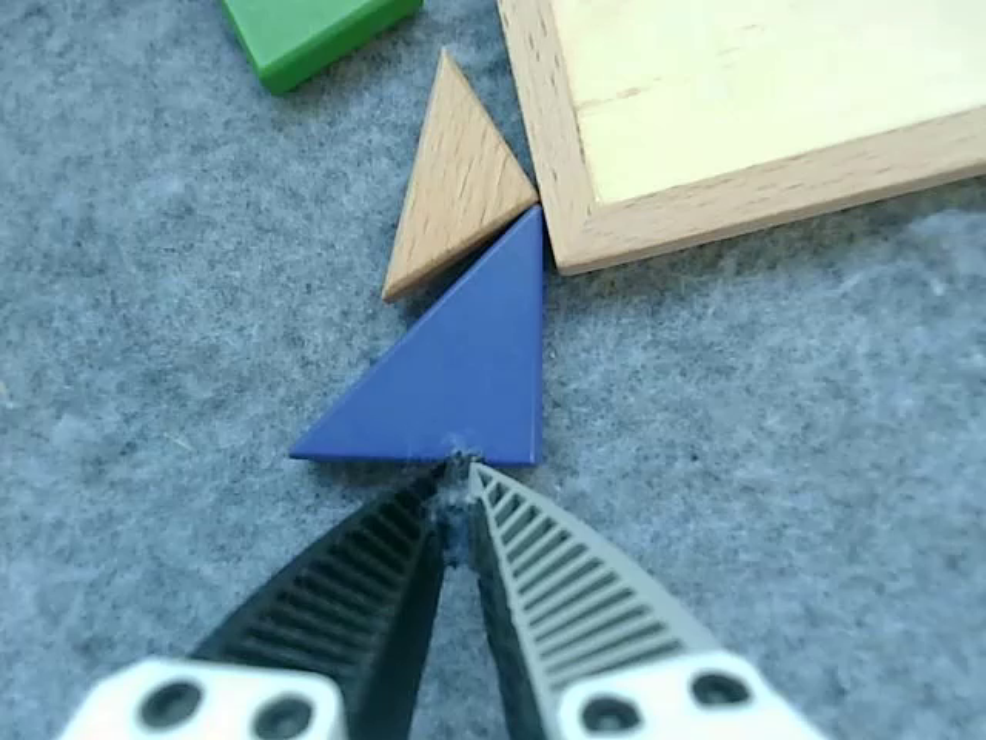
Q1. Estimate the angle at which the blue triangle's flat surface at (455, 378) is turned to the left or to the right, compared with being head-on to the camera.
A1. 10 degrees left

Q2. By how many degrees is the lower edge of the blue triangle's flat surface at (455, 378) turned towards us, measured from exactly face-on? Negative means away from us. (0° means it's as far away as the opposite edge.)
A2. 4

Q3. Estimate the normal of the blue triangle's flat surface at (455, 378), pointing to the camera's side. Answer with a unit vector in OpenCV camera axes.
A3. (-0.12, -0.08, -0.99)

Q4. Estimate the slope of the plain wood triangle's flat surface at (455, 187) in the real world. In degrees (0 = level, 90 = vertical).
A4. 1 degree

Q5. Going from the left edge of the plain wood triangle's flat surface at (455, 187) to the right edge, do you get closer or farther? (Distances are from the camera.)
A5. closer

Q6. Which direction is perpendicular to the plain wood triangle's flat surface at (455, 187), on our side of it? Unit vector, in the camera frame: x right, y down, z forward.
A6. (-0.15, -0.06, -0.99)

